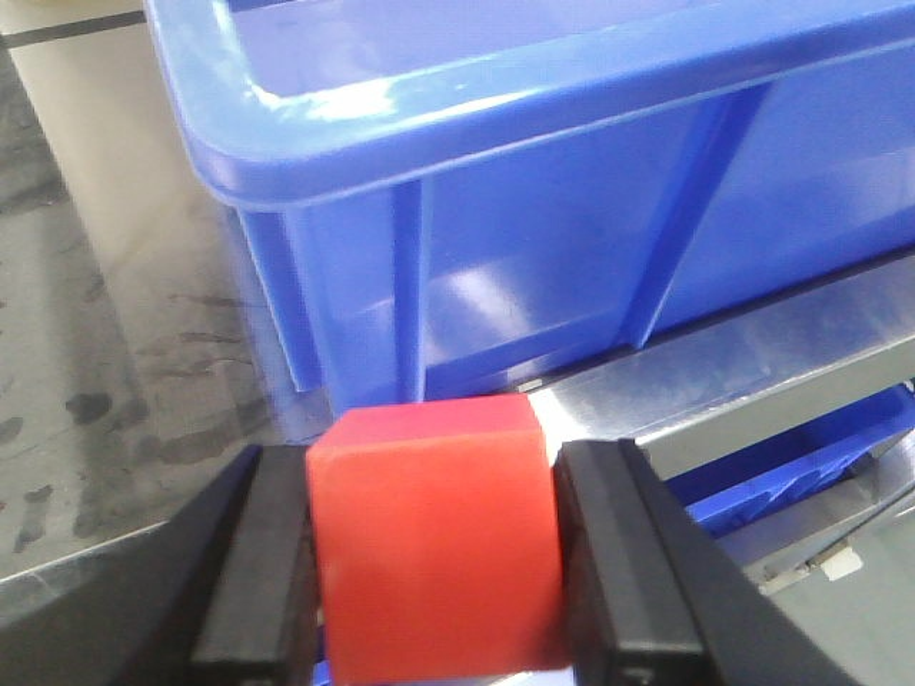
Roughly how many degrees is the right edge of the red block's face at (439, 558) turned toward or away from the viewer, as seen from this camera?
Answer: 2 deg away from the viewer.
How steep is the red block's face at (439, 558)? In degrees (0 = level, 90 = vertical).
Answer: 38 deg.
